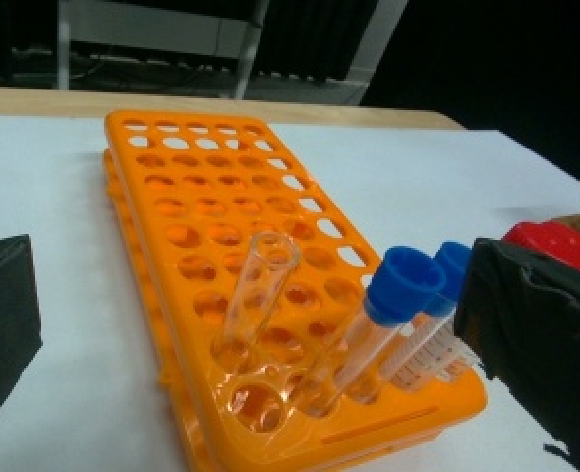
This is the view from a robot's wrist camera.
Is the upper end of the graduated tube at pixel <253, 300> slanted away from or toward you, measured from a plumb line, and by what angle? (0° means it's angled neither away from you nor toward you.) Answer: 4 degrees toward
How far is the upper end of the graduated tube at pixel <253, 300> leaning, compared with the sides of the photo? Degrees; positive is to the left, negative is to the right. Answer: -24
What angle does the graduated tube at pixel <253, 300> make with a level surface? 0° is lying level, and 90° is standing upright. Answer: 86 degrees
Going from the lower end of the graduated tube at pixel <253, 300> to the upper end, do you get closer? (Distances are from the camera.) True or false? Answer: true
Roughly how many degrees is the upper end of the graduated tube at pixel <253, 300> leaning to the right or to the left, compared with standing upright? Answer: 0 degrees
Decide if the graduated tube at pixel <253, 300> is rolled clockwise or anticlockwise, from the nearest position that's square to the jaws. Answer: clockwise
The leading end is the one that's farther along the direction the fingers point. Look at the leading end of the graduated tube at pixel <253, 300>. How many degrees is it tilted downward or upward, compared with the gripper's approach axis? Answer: 63 degrees down
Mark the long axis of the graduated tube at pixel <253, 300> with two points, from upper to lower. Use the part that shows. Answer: <283, 234> and <222, 368>
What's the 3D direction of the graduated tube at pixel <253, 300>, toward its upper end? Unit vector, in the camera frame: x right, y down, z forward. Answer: [0.32, -0.70, -0.64]
